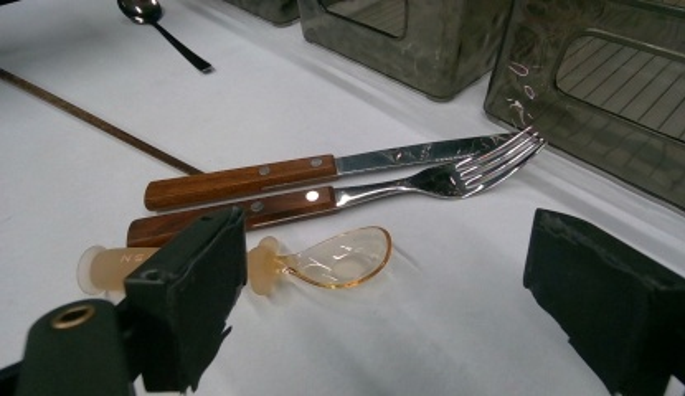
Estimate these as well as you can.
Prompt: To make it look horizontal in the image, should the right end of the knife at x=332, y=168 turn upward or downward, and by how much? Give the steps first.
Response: Ends: right x=514, y=140; left x=143, y=197
Result: Turn it downward by 9°

